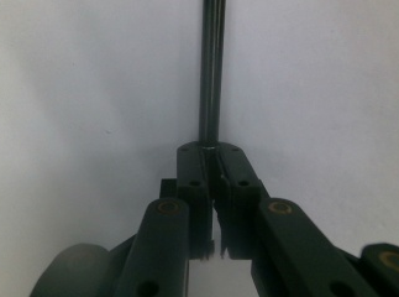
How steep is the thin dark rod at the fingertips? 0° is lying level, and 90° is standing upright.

0 deg

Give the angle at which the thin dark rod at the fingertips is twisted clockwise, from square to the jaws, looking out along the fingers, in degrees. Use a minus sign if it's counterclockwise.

0

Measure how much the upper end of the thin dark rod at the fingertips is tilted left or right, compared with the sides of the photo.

Right by 2 deg

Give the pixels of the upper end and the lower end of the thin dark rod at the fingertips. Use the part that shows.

(214,0) and (208,141)

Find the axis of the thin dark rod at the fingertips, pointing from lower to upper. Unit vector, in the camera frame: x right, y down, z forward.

[0.03, -0.96, -0.29]

